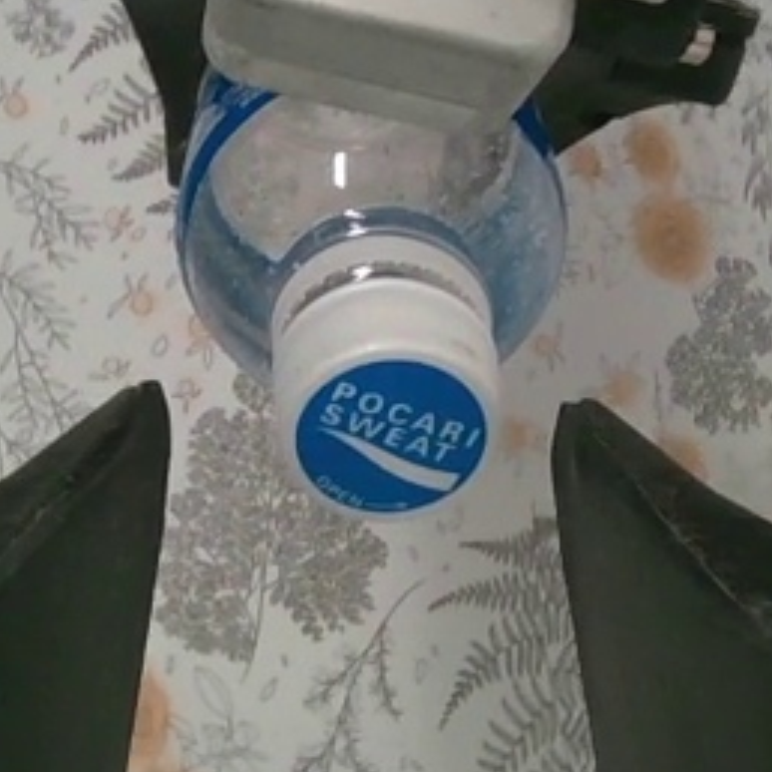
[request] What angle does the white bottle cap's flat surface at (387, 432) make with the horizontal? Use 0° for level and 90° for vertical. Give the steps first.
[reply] Normal (right, down, forward): x=0.06, y=0.56, z=-0.83
Up: x=0.36, y=-0.17, z=-0.92
Result: 47 degrees
